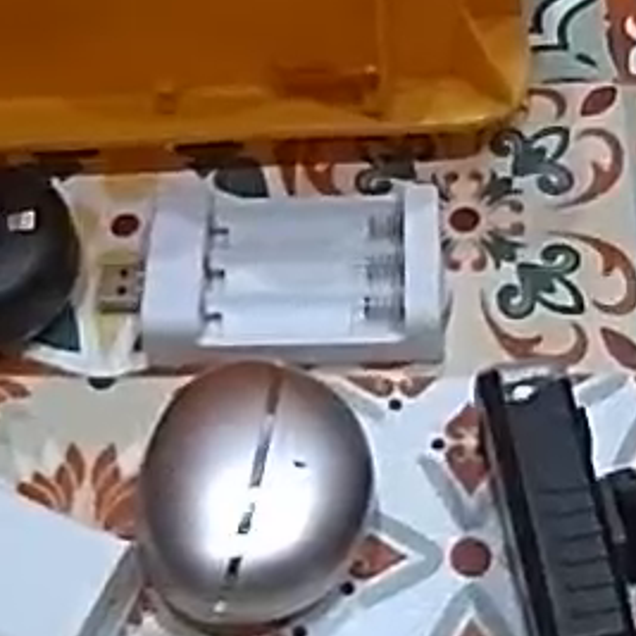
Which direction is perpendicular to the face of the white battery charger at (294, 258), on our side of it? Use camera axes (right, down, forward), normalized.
x=-0.07, y=-0.61, z=-0.79
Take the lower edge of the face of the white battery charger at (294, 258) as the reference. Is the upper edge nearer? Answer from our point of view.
no
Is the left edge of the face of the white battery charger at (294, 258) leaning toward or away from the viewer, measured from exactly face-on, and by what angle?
away by 6°
